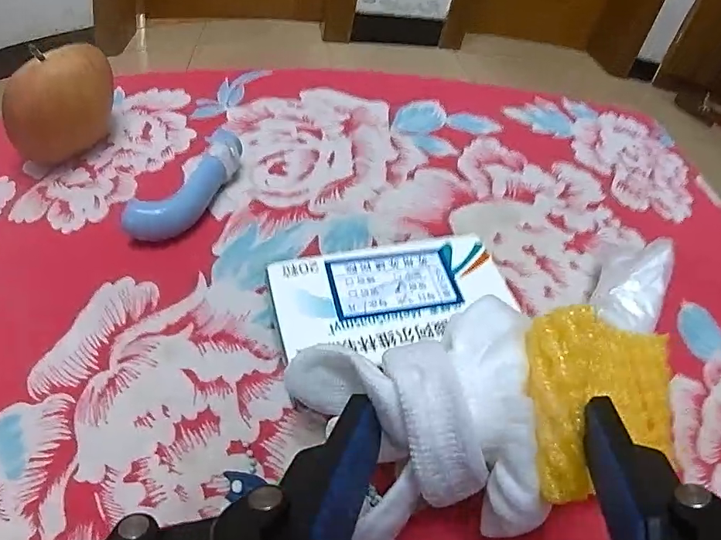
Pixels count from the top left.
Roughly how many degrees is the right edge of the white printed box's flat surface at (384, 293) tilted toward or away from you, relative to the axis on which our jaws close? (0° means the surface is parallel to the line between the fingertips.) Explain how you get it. Normal (right, down, forward): (0.13, -0.62, -0.77)
Line between the fingertips: (0.97, 0.00, -0.25)
Result: 19° away
